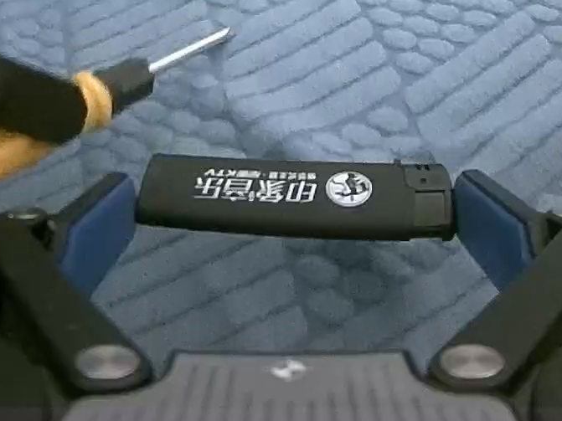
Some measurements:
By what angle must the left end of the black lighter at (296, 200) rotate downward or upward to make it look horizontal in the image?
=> turn it down by 3°
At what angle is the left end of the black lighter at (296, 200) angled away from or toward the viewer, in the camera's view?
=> away by 2°
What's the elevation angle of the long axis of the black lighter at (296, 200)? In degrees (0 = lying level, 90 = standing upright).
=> 6°
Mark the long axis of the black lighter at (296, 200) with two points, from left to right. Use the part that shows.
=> (136, 187) and (456, 206)
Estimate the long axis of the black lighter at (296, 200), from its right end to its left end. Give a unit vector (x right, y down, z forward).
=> [-1.00, -0.07, 0.06]
